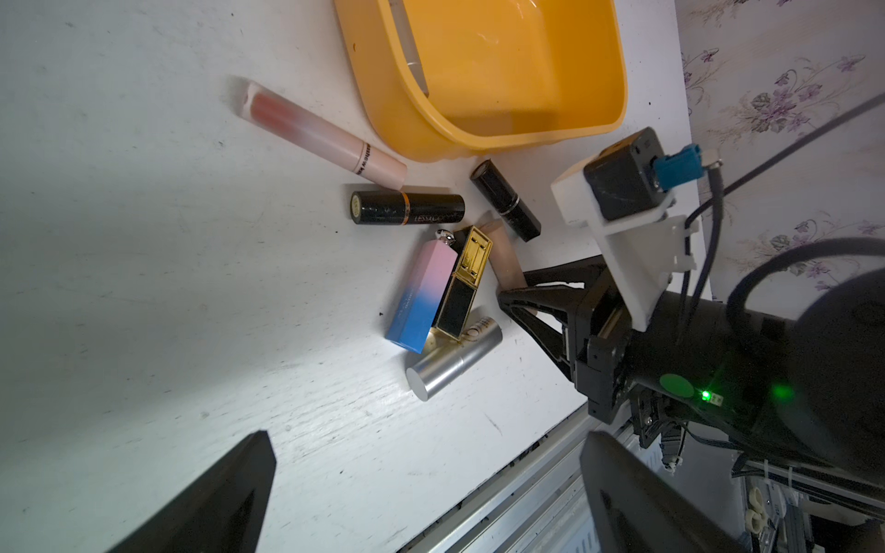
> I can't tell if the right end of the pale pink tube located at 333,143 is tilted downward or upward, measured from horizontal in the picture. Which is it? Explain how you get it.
Ends: right 404,181; left 244,96
Result: down
